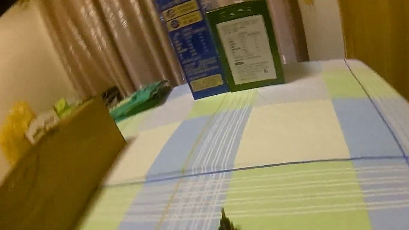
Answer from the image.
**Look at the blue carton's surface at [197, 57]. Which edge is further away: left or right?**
left

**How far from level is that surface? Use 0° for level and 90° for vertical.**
90 deg

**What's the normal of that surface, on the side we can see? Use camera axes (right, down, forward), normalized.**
(-0.21, 0.46, -0.86)

